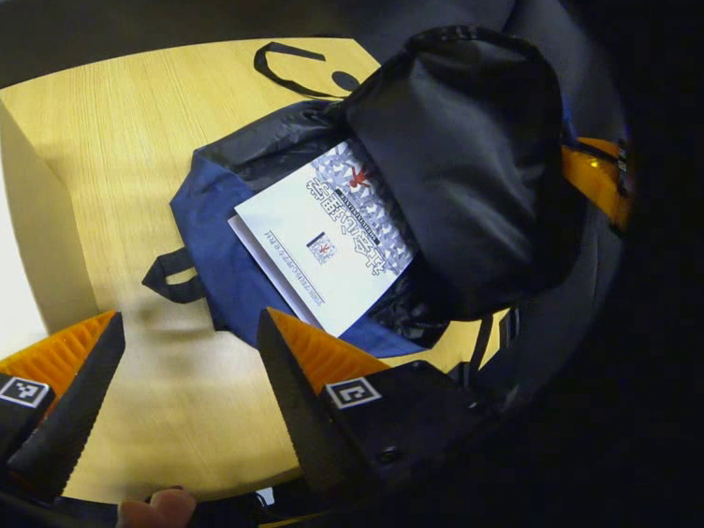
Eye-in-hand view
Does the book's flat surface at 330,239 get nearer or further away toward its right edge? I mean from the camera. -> further away
